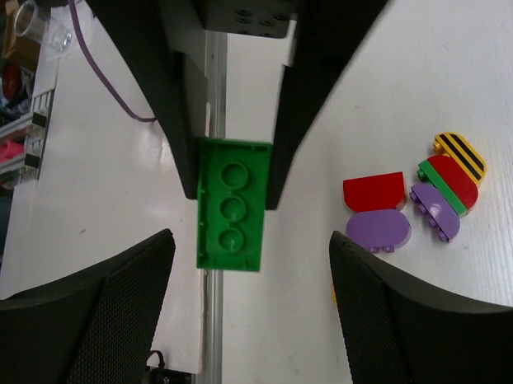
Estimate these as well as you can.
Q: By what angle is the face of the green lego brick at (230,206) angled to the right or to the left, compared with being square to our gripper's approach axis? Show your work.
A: Normal (right, down, forward): x=0.01, y=0.24, z=-0.97
Fingers: x=0.02, y=-0.75, z=0.66
Result: 3 degrees right
